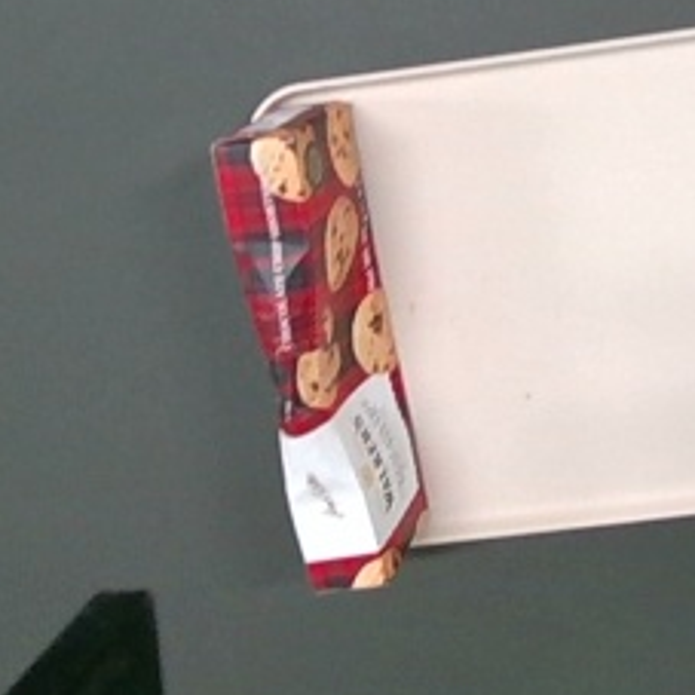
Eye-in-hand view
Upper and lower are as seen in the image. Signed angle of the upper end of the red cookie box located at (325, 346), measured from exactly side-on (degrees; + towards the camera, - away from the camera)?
22
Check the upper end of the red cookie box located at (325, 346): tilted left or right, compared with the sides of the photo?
Left.
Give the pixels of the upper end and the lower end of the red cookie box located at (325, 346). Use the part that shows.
(272, 113) and (381, 583)
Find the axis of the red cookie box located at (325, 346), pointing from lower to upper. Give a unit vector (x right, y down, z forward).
x=-0.21, y=-0.91, z=-0.36
